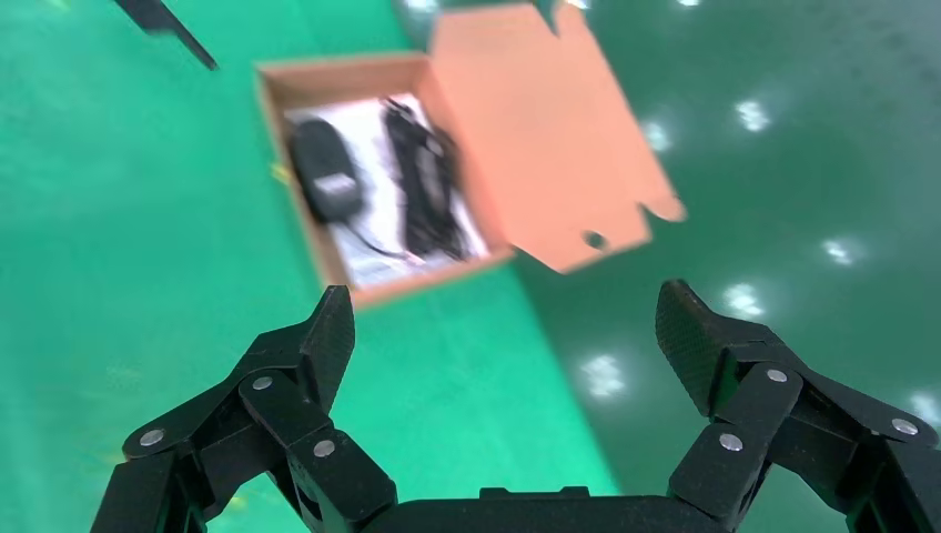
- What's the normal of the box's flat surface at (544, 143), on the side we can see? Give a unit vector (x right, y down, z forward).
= (0.31, -0.28, -0.91)
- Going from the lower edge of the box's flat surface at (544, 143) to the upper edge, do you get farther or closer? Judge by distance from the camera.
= farther
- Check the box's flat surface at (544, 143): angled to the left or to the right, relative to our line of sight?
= right
